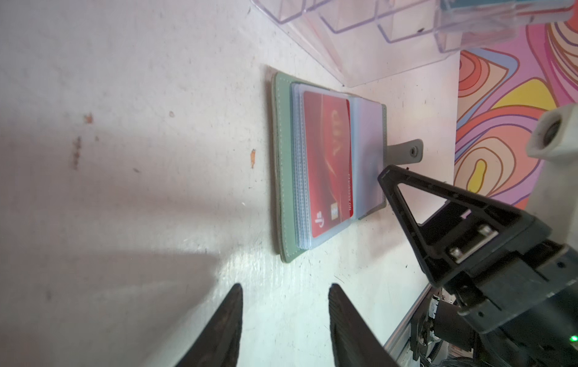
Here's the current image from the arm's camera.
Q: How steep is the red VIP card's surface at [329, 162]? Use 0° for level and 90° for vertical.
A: 0 degrees
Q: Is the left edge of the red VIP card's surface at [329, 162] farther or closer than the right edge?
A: closer
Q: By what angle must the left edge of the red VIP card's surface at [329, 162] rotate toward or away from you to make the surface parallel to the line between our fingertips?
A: turn it 42 degrees away from me
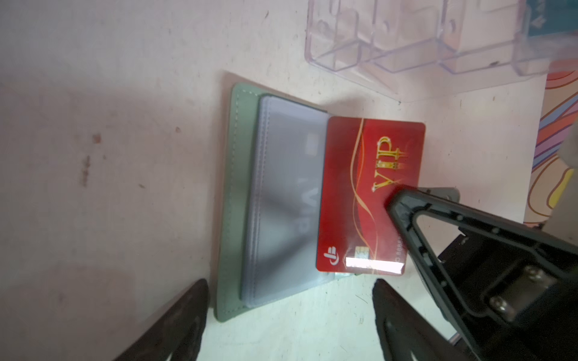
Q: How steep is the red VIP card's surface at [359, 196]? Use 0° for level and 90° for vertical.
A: 36 degrees
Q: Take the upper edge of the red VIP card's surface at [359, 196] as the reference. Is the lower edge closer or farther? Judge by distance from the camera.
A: farther
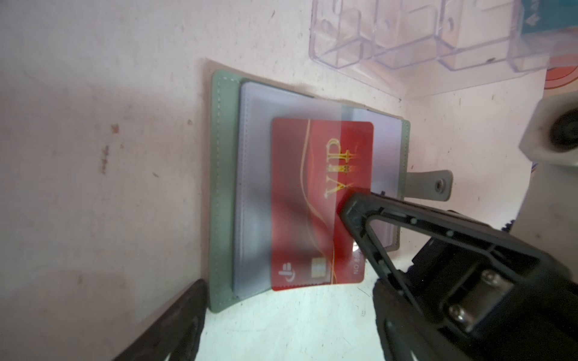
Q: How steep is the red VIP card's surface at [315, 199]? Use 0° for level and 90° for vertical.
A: 19 degrees
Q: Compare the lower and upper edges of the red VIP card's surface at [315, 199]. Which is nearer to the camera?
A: upper
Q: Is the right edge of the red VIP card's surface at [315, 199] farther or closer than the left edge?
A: farther
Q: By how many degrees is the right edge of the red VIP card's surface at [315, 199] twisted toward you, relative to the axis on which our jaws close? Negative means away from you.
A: -12
